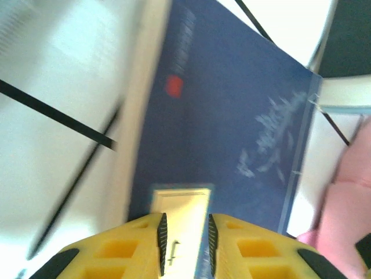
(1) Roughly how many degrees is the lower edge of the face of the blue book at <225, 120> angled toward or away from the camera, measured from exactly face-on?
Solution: Away by 6°.
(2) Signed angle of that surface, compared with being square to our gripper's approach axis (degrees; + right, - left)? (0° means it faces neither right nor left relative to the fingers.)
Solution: 37
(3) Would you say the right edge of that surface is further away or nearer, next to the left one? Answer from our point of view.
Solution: Further away.
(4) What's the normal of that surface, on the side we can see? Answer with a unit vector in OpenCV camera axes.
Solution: x=0.58, y=0.14, z=-0.80
